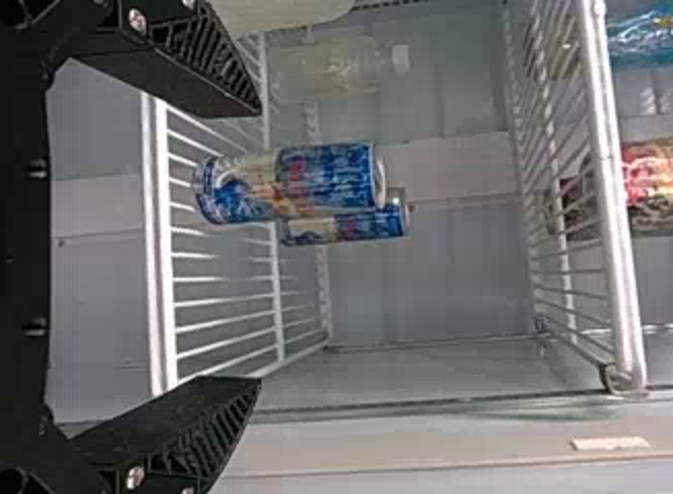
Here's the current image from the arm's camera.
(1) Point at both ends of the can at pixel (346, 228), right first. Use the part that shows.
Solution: (411, 219) and (279, 236)
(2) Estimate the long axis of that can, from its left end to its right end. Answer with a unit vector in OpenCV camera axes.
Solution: [0.95, -0.12, -0.28]
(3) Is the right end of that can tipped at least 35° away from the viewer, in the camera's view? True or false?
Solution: false
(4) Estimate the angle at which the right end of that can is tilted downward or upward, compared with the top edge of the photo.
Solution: up by 8°
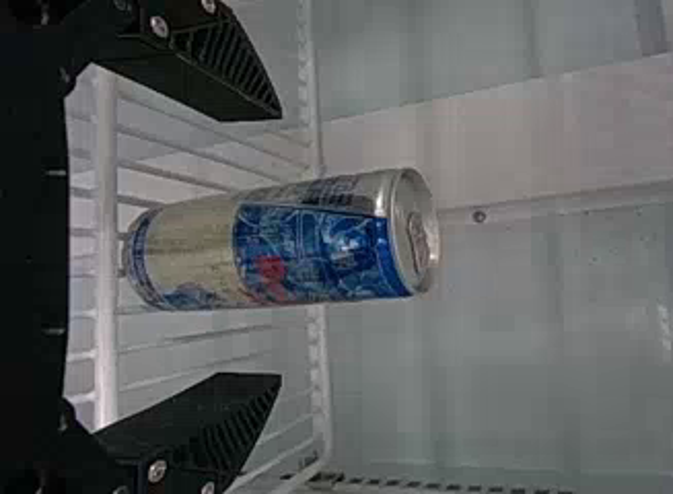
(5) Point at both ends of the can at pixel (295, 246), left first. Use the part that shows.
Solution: (124, 267) and (437, 228)
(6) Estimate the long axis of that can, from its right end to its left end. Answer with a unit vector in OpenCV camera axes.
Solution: [-0.86, 0.11, 0.49]
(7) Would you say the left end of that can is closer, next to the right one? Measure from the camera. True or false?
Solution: false
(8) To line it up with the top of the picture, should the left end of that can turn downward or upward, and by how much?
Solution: turn it up by 7°
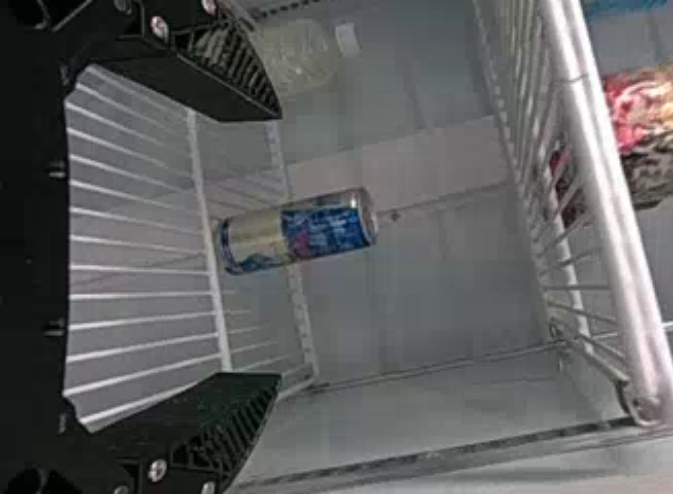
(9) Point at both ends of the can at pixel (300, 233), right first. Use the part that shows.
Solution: (375, 214) and (219, 253)
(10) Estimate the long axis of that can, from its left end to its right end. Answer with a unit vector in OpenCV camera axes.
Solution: [0.91, -0.23, -0.34]
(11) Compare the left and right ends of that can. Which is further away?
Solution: left
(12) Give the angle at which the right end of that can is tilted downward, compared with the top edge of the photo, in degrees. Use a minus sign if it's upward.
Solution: -14
